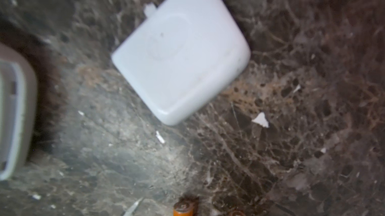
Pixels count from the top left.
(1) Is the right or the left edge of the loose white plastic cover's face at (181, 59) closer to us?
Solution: The right edge.
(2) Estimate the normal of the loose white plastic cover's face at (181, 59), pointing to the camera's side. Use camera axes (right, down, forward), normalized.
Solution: (-0.23, 0.03, -0.97)
